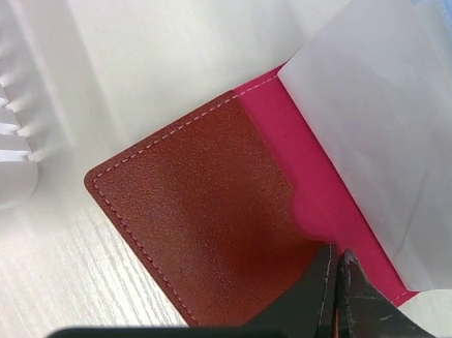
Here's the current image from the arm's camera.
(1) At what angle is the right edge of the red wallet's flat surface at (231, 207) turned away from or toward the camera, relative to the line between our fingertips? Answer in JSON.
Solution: {"direction": "away", "degrees": 8}
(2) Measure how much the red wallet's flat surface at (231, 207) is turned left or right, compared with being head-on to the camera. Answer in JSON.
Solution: {"direction": "left", "degrees": 7}
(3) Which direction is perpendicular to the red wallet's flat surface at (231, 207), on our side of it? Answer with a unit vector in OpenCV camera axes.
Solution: (-0.14, 0.04, -0.99)
